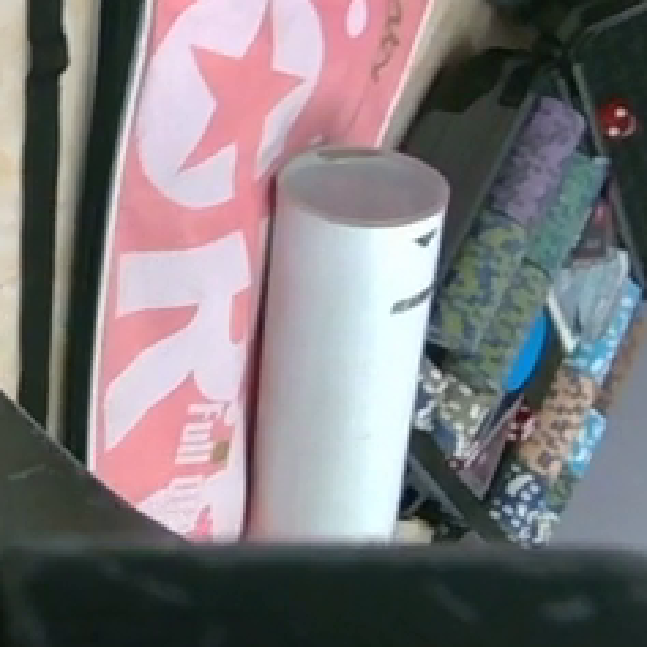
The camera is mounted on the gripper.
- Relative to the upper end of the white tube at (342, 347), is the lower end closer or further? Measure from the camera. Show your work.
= Ends: lower (314, 552); upper (369, 148)
Axis, upper to lower (right, down, forward): (-0.12, 0.82, 0.56)
Result: further
